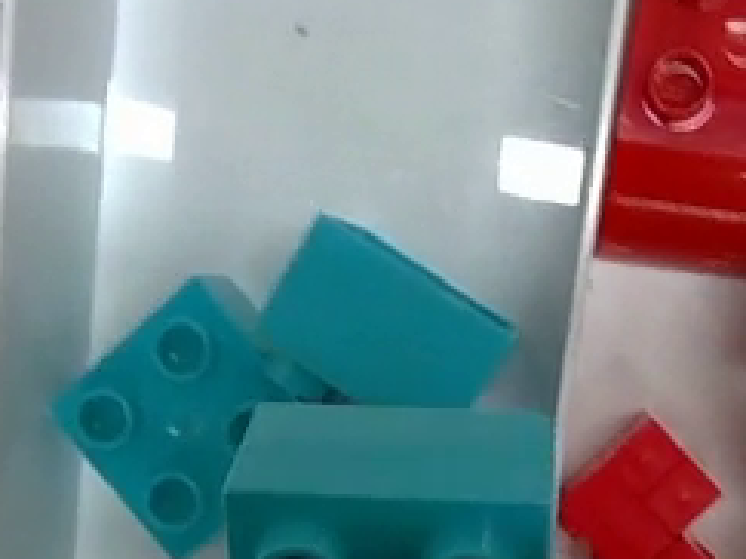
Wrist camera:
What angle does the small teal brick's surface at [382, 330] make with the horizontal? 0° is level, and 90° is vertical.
4°
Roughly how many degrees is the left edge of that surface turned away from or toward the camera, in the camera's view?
Away by 7°
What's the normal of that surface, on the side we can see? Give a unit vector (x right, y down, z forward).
[-0.12, -0.02, -0.99]
